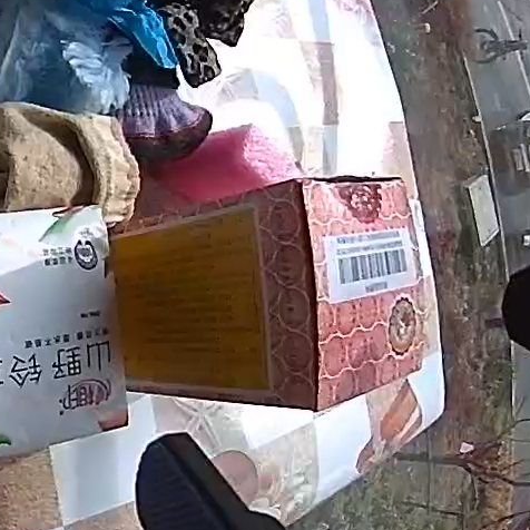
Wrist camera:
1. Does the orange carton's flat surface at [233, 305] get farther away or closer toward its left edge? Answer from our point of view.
farther away
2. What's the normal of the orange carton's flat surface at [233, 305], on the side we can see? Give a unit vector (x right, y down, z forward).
x=-0.62, y=0.07, z=-0.78
